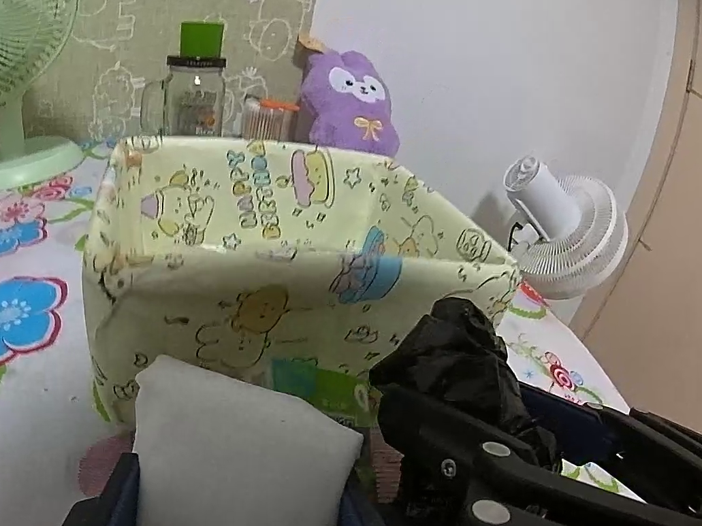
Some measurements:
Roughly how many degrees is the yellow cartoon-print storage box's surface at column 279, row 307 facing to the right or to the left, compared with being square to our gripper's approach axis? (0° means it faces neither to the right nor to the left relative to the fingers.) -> to the right by 14°
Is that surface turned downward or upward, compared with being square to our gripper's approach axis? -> downward
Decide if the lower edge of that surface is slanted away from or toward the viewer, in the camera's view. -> away from the viewer
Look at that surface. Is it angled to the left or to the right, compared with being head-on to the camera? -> to the right
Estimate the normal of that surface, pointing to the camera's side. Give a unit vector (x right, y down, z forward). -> [0.40, 0.58, -0.71]
